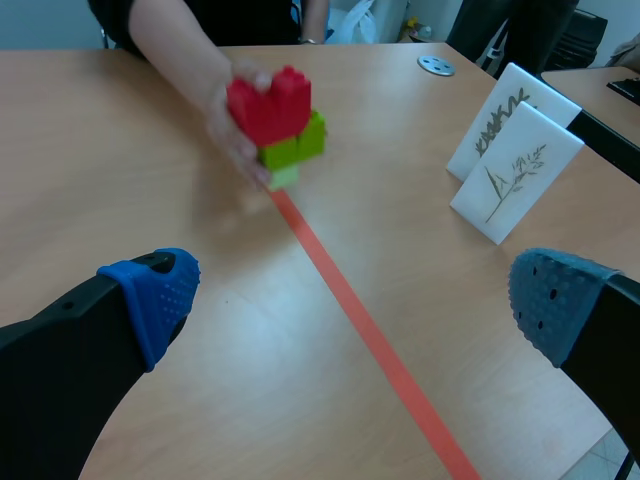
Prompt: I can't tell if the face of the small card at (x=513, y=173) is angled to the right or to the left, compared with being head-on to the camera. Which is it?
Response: Left

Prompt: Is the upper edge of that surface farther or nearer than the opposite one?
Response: Nearer

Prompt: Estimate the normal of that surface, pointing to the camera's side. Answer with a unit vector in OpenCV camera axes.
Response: [-0.73, 0.35, -0.58]

